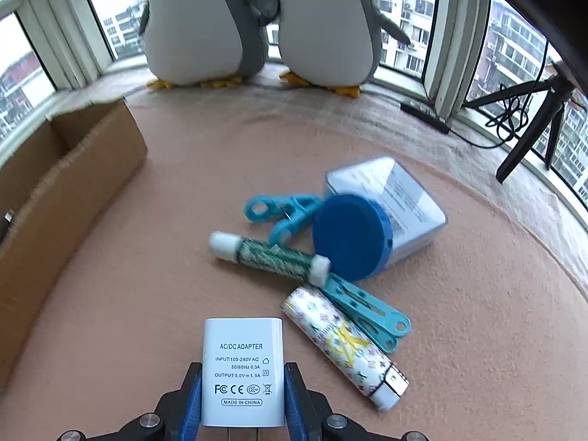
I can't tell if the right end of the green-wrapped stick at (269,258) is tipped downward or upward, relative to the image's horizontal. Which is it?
Down.
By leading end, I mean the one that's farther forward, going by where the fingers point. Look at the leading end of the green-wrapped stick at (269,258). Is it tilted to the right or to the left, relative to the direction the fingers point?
Left.
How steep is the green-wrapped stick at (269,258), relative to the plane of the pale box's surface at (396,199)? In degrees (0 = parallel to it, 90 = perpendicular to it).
7°.
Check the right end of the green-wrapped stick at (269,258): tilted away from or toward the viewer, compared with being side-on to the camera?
Toward.
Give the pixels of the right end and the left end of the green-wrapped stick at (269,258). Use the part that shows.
(329,277) and (208,241)
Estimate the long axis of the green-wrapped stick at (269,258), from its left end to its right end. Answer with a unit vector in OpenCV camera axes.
[0.94, 0.22, -0.27]
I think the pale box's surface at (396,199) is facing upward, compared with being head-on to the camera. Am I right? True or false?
True.
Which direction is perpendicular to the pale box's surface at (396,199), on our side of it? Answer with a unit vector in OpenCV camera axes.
[0.05, -0.61, -0.79]
